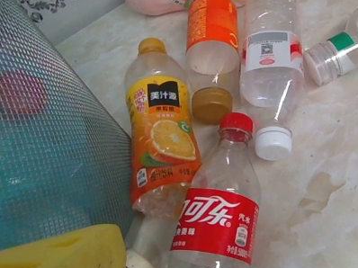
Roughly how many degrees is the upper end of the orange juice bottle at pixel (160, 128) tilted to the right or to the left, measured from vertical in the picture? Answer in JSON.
{"direction": "left", "degrees": 5}
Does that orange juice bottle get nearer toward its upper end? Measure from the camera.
Nope
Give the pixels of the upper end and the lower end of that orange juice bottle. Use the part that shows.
(153, 38) and (168, 219)
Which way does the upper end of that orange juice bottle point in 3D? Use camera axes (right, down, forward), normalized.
(-0.10, -0.80, 0.60)
